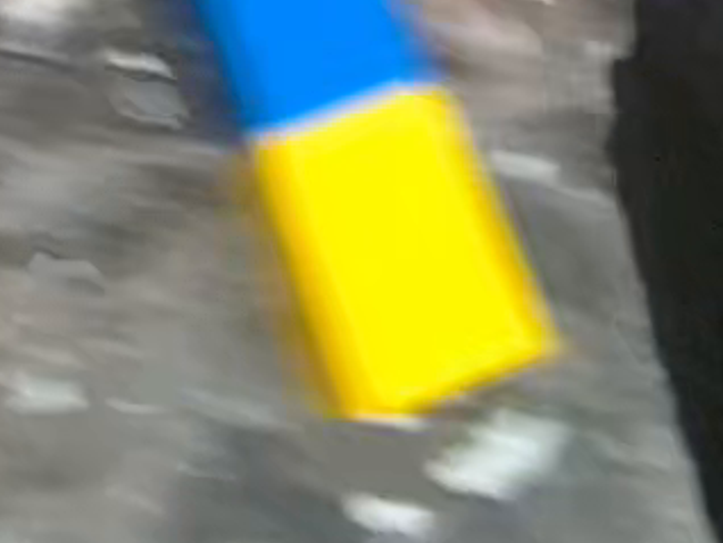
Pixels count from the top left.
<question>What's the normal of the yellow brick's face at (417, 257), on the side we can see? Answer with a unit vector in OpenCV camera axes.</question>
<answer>[0.31, -0.09, -0.95]</answer>
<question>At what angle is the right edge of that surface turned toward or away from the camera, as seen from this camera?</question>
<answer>away by 20°</answer>
